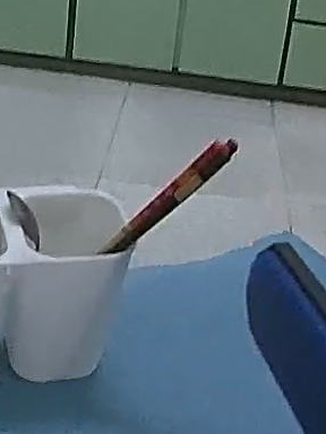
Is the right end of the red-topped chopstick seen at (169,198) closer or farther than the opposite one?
closer
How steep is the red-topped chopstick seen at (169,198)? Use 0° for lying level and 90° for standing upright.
58 deg
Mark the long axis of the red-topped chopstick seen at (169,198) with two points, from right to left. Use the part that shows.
(233,138) and (103,256)
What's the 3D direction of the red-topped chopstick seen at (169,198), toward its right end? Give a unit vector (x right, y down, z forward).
(0.60, -0.53, -0.59)
